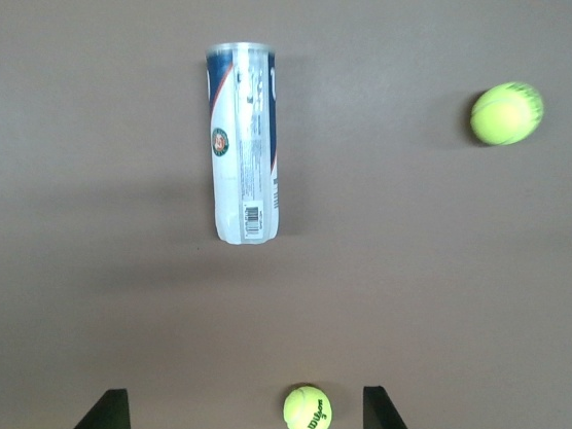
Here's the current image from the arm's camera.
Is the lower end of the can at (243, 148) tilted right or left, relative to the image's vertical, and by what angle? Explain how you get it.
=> Ends: lower (248, 243); upper (238, 42)
Result: right by 3°
